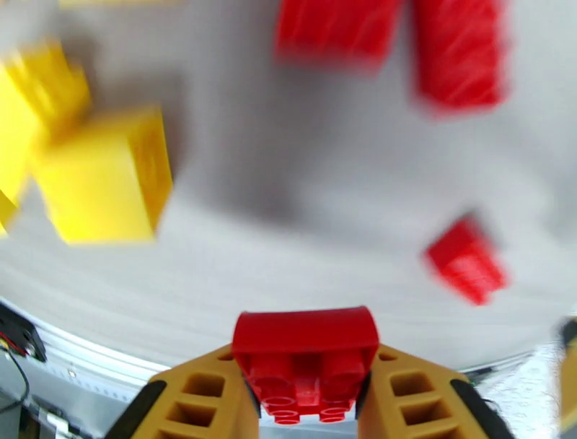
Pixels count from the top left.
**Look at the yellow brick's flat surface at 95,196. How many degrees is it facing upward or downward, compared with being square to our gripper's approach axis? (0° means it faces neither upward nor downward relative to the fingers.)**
6° downward

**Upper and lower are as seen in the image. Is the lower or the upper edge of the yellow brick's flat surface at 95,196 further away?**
the lower edge

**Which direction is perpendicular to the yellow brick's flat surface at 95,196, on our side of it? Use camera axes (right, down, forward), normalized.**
[0.20, 0.55, -0.81]

